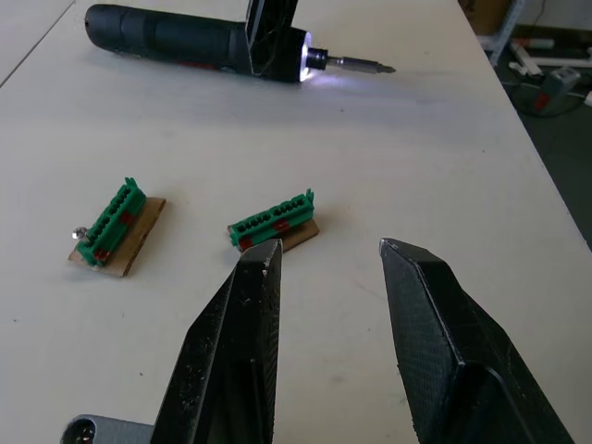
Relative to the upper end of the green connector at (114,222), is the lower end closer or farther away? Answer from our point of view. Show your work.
Ends: lower (86,263); upper (141,184)
Axis, upper to lower (right, down, forward): (-0.24, 0.77, -0.60)
Result: Closer
